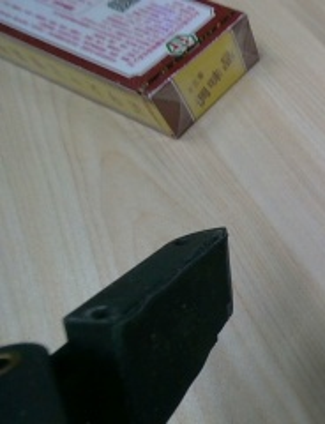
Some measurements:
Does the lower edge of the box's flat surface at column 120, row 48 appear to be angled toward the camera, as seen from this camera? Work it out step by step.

Normal (right, down, forward): (-0.42, -0.49, -0.77)
Result: Yes

